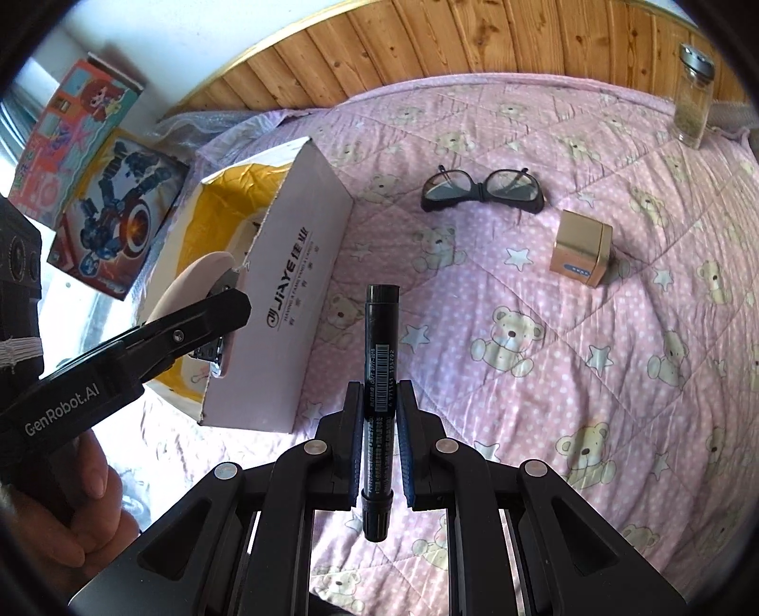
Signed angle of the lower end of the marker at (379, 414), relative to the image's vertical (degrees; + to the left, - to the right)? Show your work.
Ends: lower (375, 542); upper (382, 284)
Result: 1
